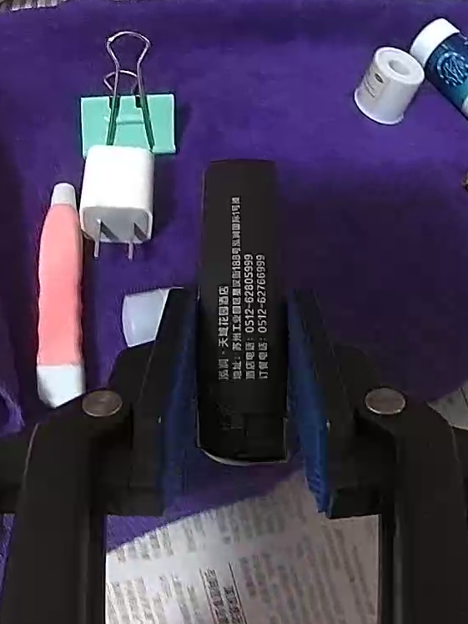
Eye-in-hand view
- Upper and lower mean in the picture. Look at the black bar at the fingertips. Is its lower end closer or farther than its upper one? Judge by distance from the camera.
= Closer
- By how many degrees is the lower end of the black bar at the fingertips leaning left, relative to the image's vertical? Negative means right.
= -3
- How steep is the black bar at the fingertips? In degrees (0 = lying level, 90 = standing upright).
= 1 degree
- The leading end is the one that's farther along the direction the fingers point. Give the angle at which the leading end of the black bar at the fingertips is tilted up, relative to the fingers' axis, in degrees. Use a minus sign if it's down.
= 41
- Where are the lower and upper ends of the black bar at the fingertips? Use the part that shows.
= (250,463) and (236,159)
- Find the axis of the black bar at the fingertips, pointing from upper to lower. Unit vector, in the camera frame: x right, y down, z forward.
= x=0.03, y=0.95, z=-0.32
